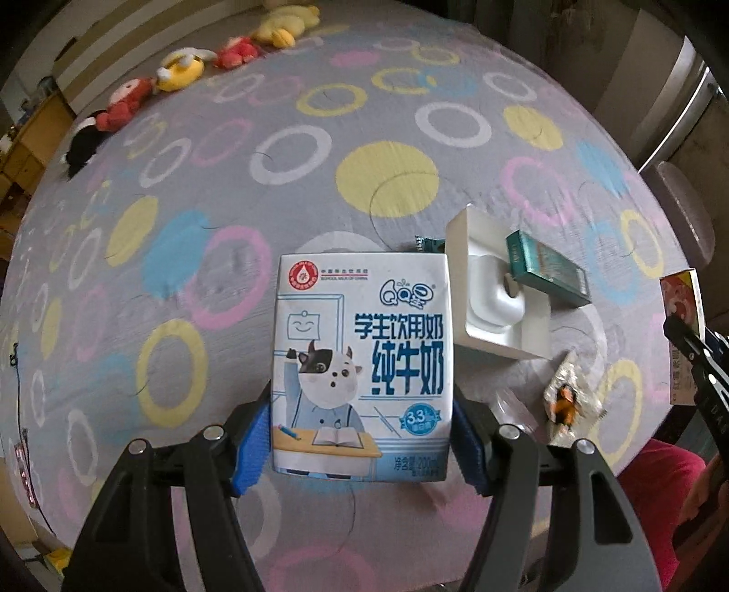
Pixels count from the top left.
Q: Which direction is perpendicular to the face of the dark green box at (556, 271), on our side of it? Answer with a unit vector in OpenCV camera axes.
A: [0.37, -0.24, -0.90]
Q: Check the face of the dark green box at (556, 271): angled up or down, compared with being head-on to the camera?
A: Up
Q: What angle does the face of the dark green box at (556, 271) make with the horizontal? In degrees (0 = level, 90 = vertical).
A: 25°
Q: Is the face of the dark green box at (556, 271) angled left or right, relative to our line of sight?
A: Right
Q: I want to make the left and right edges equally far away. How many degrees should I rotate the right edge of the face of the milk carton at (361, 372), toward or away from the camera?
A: Turn it away from the camera by 3°
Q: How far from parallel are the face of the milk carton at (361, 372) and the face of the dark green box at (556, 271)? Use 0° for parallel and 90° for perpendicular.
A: 24°
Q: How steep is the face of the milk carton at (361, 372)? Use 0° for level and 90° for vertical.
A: 6°
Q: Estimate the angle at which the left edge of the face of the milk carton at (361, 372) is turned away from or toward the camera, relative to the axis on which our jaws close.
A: Away from the camera by 4°
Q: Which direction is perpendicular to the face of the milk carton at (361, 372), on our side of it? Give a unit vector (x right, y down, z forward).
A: [-0.04, -0.23, -0.97]
